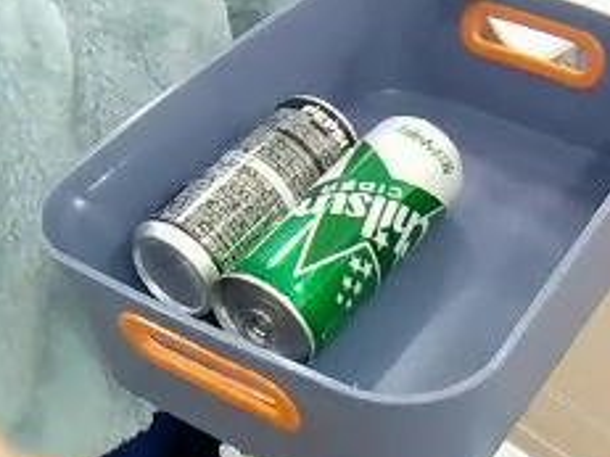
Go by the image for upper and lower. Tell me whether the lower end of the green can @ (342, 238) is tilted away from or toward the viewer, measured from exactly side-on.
toward the viewer
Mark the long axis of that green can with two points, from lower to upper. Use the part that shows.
(243, 344) and (443, 133)
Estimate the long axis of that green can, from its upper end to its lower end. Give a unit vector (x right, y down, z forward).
(-0.58, 0.62, -0.53)
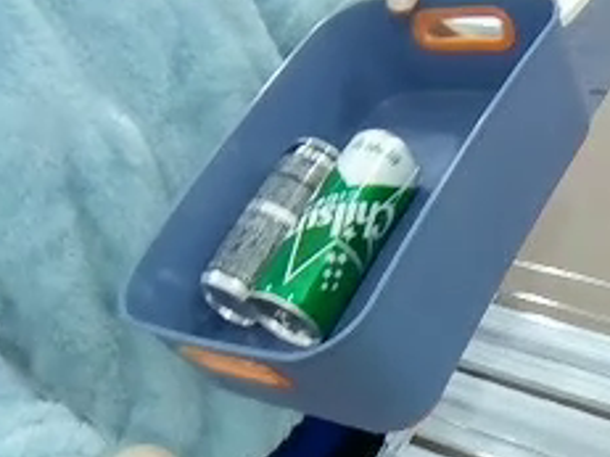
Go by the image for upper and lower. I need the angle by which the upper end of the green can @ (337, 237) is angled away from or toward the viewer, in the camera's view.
25° away from the viewer
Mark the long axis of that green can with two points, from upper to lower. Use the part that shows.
(399, 138) and (279, 337)
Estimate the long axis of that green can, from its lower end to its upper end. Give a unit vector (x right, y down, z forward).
(0.48, -0.78, 0.41)
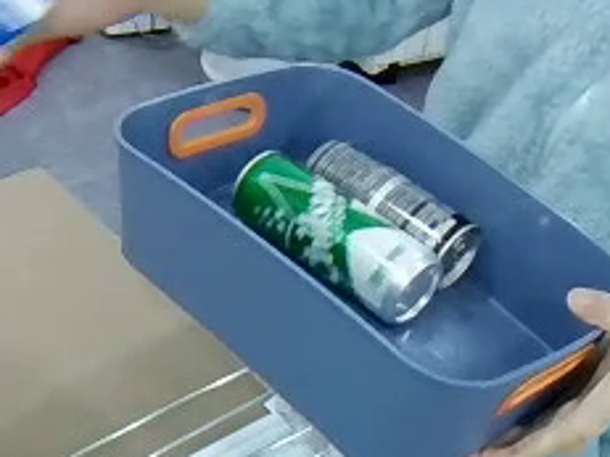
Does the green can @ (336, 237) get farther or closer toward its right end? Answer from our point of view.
closer
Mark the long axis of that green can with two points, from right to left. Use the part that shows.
(429, 302) and (240, 175)
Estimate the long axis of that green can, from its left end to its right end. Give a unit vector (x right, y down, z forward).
(0.74, 0.50, -0.45)
